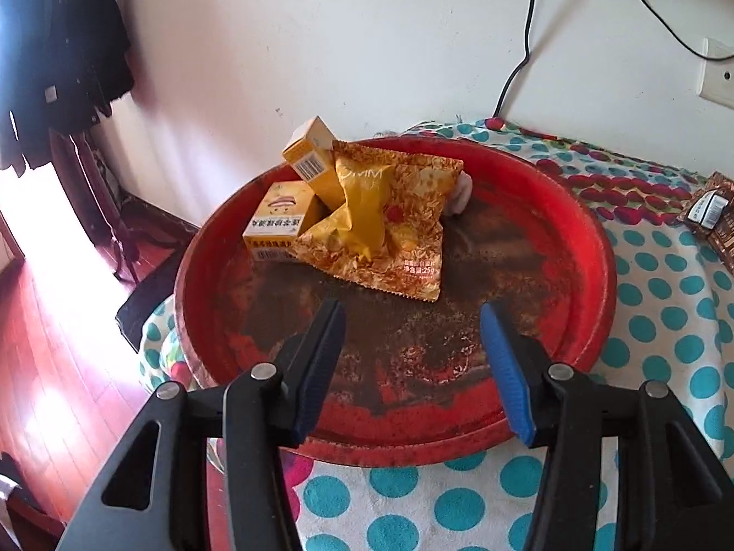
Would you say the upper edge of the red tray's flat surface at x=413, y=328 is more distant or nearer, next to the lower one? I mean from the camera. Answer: more distant
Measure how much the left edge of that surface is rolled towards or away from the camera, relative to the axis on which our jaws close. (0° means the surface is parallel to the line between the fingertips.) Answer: 3° away
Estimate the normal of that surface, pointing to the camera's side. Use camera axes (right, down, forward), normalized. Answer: [-0.13, -0.69, -0.71]
